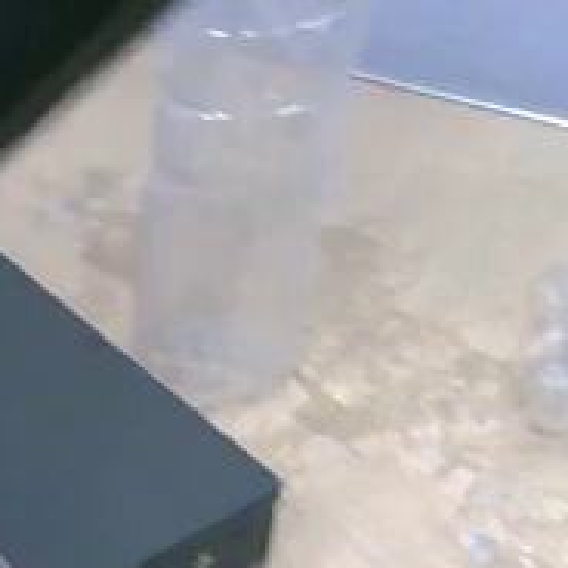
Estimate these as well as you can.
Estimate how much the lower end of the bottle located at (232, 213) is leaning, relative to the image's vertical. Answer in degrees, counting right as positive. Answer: -9
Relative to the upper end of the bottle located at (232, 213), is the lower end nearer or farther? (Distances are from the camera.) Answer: farther
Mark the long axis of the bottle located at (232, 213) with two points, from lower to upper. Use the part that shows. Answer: (201, 406) and (267, 0)
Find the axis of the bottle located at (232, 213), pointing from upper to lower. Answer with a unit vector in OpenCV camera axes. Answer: (-0.12, 0.81, 0.57)
